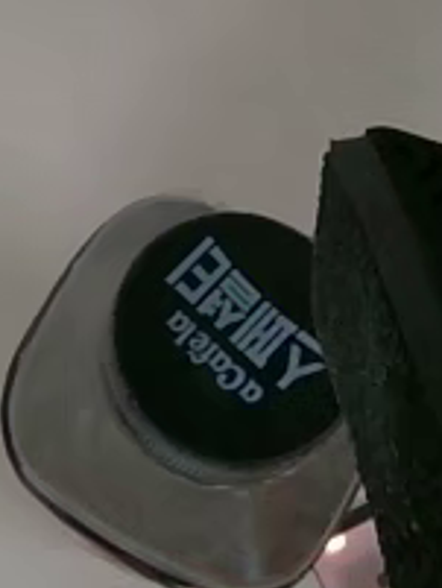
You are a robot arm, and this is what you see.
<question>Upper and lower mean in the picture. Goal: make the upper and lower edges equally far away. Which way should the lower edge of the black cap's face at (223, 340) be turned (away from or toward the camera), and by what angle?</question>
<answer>turn it away from the camera by 9°</answer>
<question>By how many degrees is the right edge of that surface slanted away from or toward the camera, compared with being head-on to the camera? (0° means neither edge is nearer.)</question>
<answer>away by 8°</answer>
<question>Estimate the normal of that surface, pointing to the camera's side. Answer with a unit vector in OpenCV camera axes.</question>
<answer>[0.13, -0.19, -0.97]</answer>
